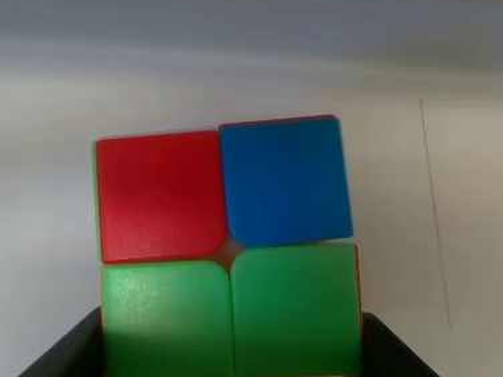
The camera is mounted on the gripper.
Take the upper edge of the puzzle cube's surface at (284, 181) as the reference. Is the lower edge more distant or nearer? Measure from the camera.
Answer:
Nearer
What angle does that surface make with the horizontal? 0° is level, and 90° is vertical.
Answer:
16°
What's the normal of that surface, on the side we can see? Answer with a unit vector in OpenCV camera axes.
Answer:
x=0.03, y=-0.15, z=-0.99
